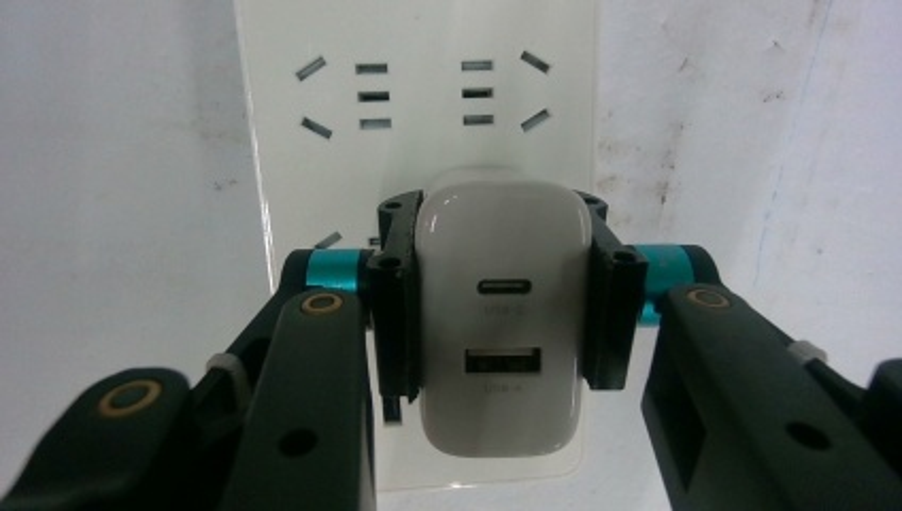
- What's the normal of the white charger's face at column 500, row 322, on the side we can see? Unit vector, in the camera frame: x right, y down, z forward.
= x=-0.02, y=0.23, z=-0.97
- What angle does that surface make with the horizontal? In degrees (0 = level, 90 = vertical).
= 5 deg.
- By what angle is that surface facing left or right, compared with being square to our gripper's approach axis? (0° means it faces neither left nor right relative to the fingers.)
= 1 deg left.
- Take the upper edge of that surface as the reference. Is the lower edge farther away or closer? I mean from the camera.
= Farther away.
